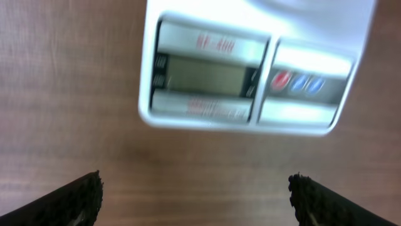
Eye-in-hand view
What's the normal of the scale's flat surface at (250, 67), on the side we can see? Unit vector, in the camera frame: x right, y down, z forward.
(0.24, 0.30, -0.92)
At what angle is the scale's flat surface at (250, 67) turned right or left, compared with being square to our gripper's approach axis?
15 degrees right
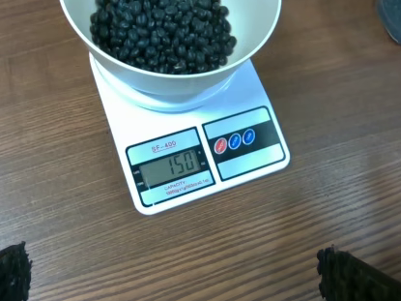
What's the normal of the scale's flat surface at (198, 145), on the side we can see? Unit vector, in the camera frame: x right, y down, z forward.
(0.19, -0.20, -0.96)
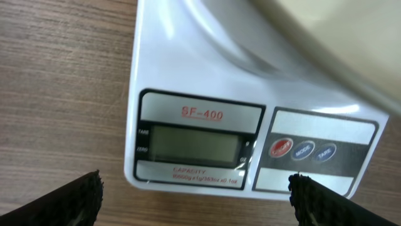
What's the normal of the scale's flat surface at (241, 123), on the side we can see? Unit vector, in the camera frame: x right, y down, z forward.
(0.07, 0.27, -0.96)
